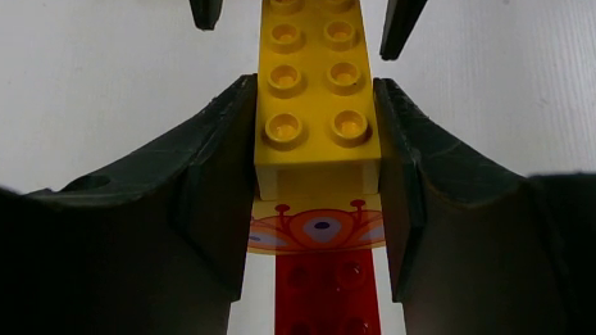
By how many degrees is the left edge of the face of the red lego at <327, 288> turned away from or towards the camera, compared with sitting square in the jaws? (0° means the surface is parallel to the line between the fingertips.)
Away by 1°.

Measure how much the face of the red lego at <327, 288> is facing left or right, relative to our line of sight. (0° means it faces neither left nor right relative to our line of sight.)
Left by 2°.

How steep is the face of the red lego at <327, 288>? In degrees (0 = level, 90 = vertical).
22°.

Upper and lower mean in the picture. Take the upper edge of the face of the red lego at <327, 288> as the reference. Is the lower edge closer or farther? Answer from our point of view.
Closer.

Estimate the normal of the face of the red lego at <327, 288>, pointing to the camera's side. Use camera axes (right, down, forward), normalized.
[-0.08, -0.44, -0.89]

